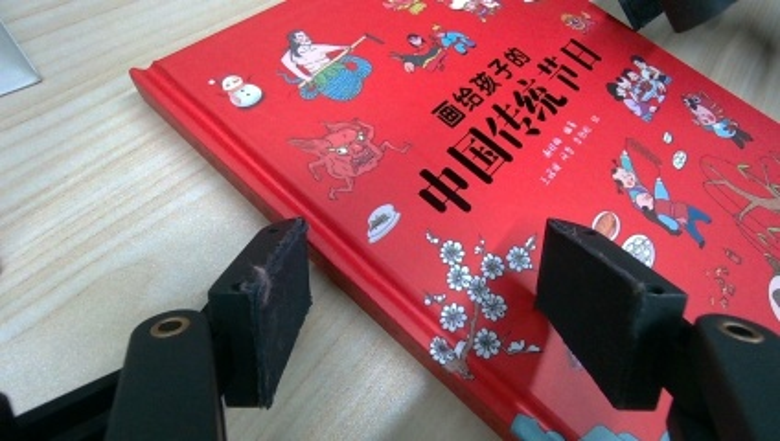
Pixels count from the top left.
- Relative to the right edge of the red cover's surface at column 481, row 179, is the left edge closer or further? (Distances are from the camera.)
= closer
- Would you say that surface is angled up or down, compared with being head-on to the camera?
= up
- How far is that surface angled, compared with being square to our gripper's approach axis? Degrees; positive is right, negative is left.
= 14
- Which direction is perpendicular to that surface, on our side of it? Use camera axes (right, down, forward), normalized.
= x=0.17, y=-0.45, z=-0.88
